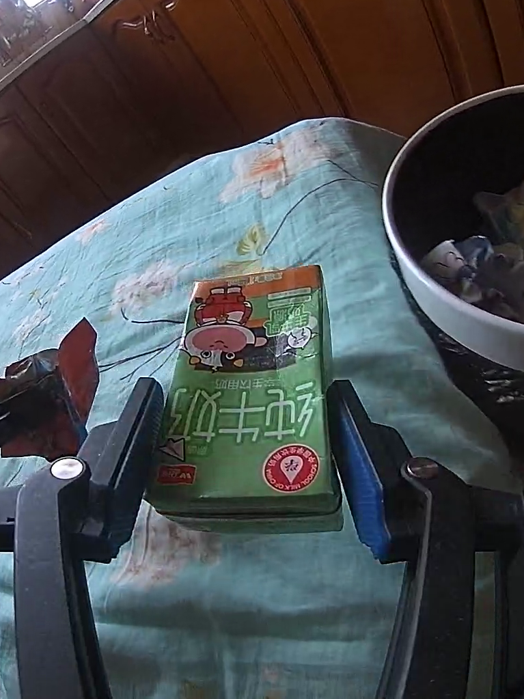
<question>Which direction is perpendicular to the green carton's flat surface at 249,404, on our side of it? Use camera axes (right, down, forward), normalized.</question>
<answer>(-0.19, -0.59, -0.78)</answer>
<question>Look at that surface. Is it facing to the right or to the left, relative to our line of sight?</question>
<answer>to the left</answer>
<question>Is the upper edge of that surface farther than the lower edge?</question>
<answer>yes</answer>
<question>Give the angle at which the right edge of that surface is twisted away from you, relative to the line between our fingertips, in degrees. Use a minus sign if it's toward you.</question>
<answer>-13</answer>
